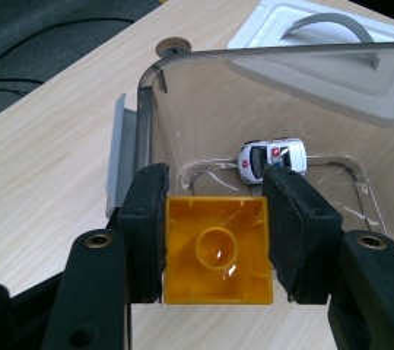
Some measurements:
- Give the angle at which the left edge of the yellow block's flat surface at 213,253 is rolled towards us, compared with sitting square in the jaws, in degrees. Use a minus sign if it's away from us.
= 2
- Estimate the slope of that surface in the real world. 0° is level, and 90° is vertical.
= 13°
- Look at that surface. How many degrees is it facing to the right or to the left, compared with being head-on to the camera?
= 7° right
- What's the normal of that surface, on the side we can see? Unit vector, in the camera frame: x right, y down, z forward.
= x=0.07, y=-0.30, z=-0.95
